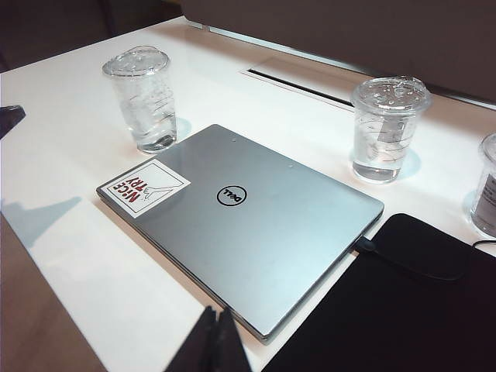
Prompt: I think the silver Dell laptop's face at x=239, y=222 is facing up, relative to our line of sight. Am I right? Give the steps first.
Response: Normal (right, down, forward): x=-0.07, y=-0.75, z=-0.65
Result: Yes

